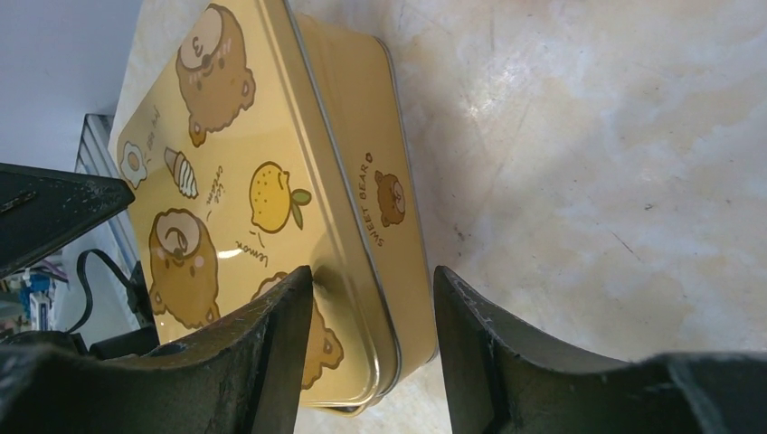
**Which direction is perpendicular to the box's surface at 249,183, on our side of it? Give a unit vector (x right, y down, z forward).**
x=-0.61, y=0.13, z=-0.78

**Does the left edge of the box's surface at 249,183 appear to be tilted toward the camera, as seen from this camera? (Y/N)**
N

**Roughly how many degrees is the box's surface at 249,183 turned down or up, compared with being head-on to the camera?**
down by 8°

